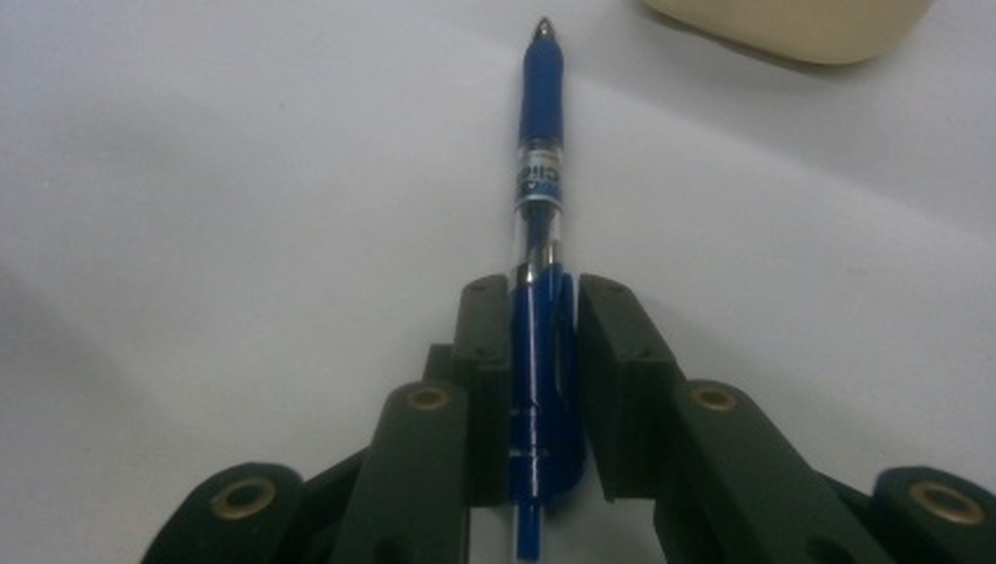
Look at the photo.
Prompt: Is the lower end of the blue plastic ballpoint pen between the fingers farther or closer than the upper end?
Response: closer

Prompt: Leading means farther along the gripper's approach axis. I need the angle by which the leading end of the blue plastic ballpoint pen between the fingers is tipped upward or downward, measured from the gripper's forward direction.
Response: 45 deg up

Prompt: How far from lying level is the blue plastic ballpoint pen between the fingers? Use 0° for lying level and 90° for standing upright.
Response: 2 deg

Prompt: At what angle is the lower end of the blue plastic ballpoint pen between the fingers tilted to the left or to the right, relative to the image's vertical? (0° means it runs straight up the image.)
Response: 1 deg right

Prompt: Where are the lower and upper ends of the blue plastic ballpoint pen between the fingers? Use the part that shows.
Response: (546, 561) and (538, 20)

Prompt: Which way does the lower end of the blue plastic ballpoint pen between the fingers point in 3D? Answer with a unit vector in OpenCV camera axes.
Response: (-0.03, 0.89, -0.45)

